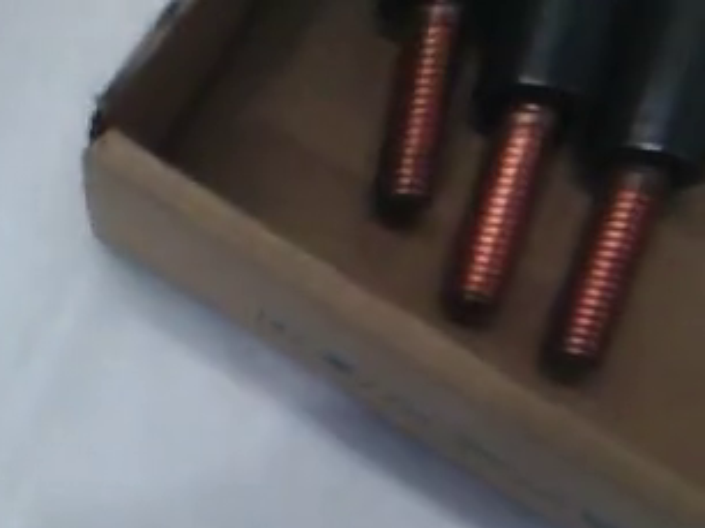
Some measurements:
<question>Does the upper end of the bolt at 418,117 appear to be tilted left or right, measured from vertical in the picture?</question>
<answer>Right.</answer>
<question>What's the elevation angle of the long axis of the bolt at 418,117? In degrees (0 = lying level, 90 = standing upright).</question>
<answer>2 degrees.</answer>
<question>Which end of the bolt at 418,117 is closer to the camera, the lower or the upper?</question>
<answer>The lower end.</answer>
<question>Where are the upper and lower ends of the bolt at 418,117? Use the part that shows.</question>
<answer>442,0 and 394,227</answer>
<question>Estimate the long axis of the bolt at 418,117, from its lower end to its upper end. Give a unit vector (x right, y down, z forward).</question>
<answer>(0.16, -0.98, 0.13)</answer>
